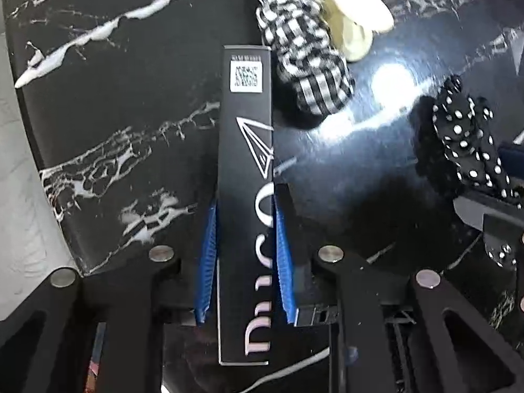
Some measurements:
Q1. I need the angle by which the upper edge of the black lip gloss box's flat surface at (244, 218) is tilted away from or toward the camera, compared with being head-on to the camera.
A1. toward by 5 deg

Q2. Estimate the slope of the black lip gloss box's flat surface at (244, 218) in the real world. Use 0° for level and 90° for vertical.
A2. 1 deg

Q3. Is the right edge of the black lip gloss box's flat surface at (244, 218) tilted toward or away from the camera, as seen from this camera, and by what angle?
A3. away by 1 deg

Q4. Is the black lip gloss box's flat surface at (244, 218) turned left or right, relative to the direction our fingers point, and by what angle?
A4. 0 deg

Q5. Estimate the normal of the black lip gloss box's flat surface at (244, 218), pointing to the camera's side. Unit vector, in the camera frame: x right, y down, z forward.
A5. [0.08, 0.03, -1.00]

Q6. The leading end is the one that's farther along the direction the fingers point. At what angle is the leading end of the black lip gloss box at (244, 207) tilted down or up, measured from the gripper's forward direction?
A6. up by 61 deg

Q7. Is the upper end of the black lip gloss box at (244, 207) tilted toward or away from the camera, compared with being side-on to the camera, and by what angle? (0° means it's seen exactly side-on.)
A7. toward by 5 deg

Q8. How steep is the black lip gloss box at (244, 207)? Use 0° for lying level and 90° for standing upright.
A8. 1 deg

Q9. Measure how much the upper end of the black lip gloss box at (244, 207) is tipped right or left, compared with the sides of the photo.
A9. right by 1 deg

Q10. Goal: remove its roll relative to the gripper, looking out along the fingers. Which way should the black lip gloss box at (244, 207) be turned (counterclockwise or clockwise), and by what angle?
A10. turn it counterclockwise by 1 deg

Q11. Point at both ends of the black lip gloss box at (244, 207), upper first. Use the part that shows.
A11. (247, 46) and (241, 365)

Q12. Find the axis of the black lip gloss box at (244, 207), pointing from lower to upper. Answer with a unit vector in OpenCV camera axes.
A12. [0.01, -1.00, -0.03]

